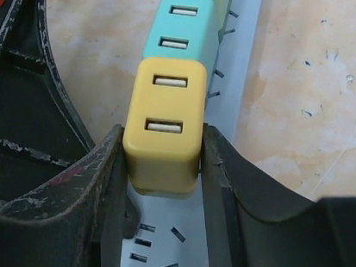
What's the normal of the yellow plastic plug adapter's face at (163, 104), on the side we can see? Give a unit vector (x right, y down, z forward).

x=0.01, y=-0.40, z=-0.92

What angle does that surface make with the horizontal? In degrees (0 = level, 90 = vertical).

8°

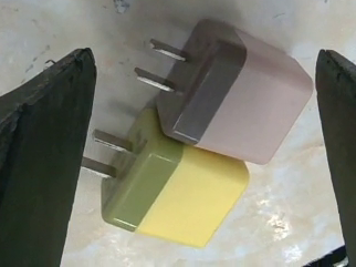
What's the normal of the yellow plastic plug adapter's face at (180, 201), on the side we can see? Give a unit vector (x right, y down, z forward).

x=0.16, y=0.57, z=-0.81

